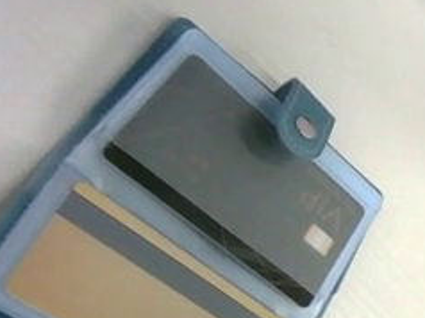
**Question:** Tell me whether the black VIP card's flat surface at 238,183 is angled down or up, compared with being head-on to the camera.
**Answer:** Up.

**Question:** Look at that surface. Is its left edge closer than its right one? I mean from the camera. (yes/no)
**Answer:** Yes.

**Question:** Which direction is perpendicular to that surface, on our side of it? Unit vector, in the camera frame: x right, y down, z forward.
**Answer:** x=0.46, y=-0.28, z=-0.84

